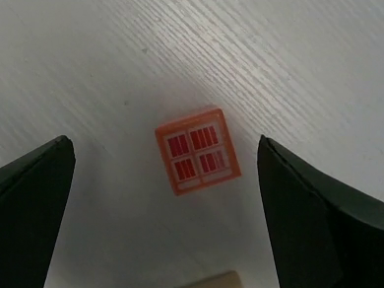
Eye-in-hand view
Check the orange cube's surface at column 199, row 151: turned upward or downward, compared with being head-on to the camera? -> downward
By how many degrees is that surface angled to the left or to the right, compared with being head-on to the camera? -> to the right by 2 deg
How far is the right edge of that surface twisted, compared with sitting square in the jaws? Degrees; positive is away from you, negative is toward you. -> 0
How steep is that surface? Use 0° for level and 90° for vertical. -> 1 deg
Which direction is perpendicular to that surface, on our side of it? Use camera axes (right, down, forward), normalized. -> [0.02, 0.15, -0.99]
